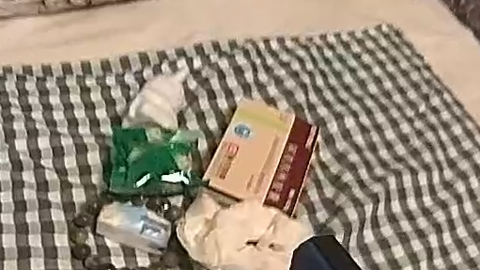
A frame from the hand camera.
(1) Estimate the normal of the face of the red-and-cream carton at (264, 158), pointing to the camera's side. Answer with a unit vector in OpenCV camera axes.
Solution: [0.22, -0.67, -0.71]
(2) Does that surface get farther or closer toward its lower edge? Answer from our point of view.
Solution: closer
